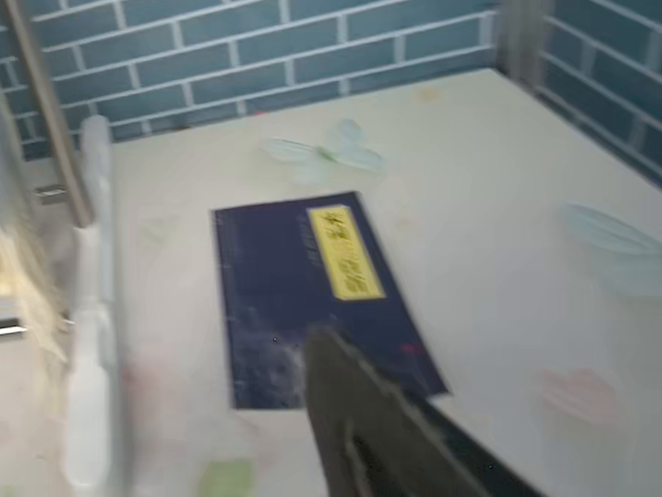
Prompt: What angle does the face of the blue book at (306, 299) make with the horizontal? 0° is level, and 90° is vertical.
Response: 3°

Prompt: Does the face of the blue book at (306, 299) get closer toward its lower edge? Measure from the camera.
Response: Yes

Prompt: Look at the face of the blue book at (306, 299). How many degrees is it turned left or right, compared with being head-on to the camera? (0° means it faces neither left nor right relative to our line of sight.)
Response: Left by 4°

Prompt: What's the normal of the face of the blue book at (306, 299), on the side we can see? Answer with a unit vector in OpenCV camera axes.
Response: x=-0.04, y=-0.70, z=-0.71

